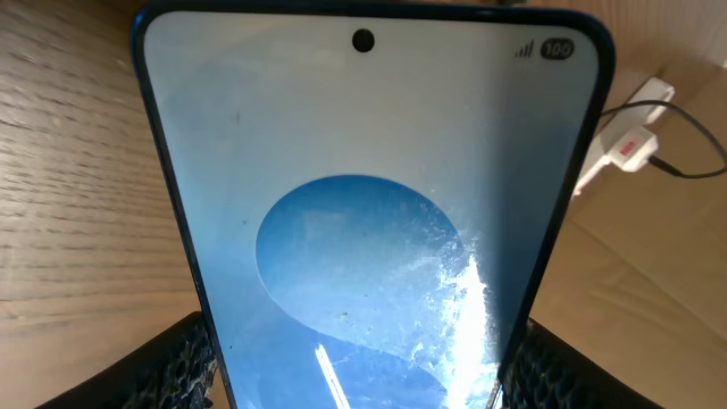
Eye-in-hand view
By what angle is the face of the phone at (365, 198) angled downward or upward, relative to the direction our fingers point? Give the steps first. Normal (right, down, forward): [-0.05, 0.45, -0.89]
Fingers: [0.01, -0.44, 0.90]
Result: down by 1°
